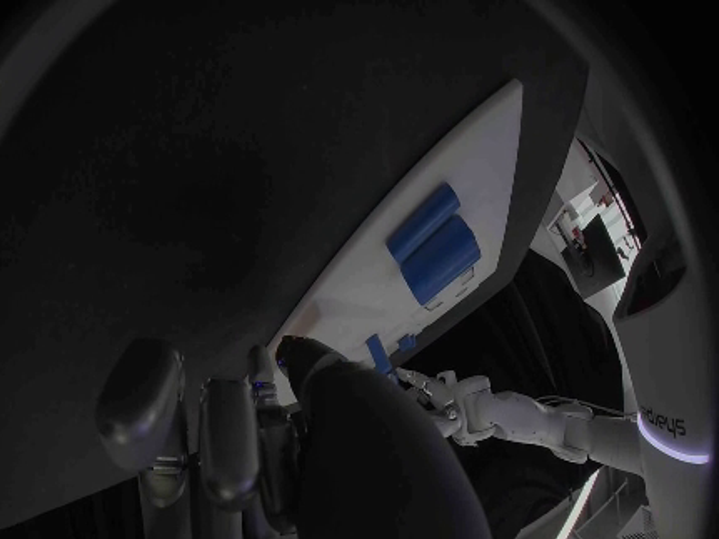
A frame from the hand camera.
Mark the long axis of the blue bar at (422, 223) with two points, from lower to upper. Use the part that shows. (392, 255) and (454, 191)
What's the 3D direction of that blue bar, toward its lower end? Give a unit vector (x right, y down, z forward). (-0.70, 0.65, 0.28)
